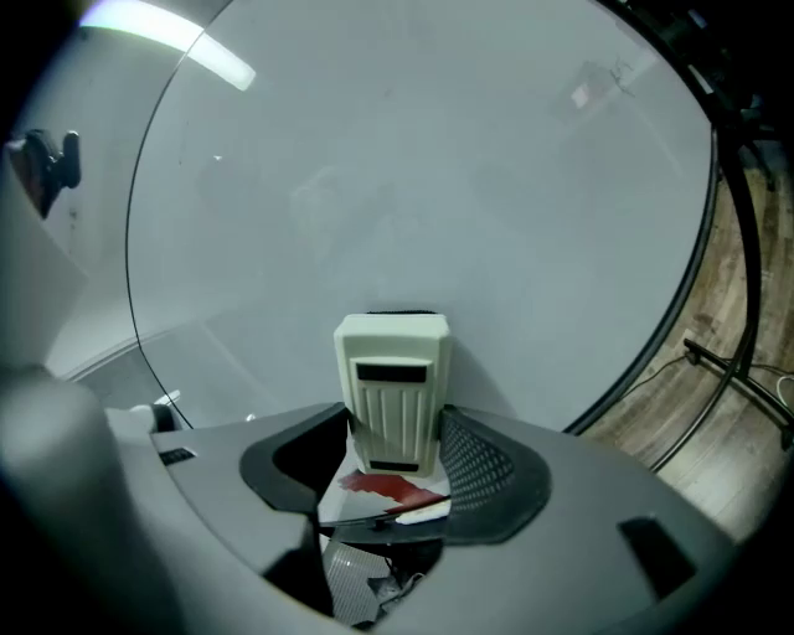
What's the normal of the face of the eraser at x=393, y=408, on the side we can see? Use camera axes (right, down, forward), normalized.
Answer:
x=-0.06, y=0.25, z=-0.97
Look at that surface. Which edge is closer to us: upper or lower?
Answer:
upper
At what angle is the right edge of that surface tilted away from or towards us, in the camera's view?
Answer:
5 degrees towards
